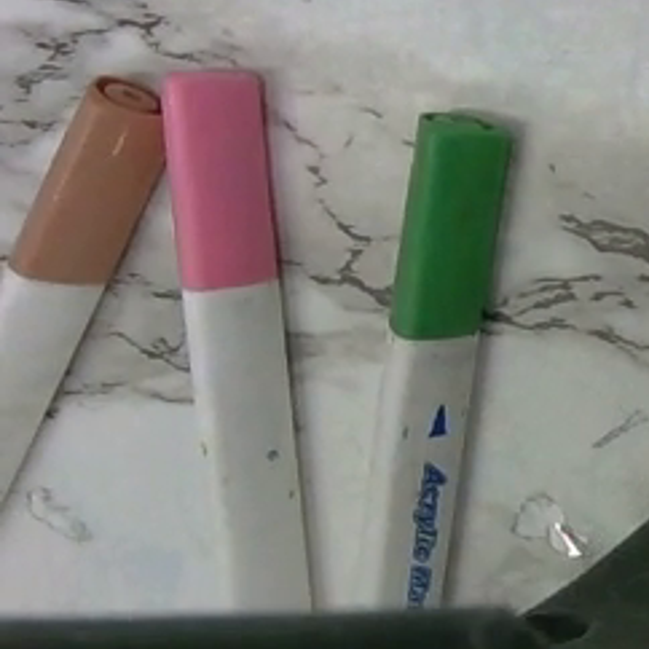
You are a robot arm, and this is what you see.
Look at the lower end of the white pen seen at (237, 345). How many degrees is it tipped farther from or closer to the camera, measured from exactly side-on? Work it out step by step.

Ends: lower (271, 618); upper (205, 71)
Axis, upper to lower (right, down, forward): x=0.09, y=0.95, z=0.29
Result: farther by 18 deg

